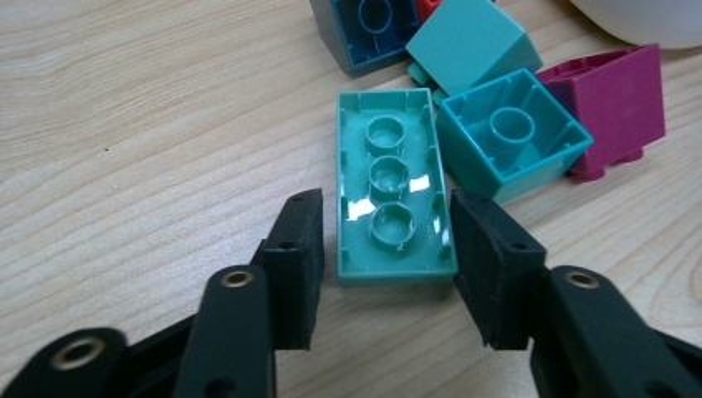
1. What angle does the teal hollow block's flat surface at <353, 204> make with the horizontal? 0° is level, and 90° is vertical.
1 degree
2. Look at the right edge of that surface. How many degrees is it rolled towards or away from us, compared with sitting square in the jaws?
2 degrees towards us
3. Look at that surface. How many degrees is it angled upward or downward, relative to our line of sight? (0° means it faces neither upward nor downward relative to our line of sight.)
24 degrees upward
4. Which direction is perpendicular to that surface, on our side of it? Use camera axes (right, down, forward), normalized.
(-0.04, -0.43, -0.90)
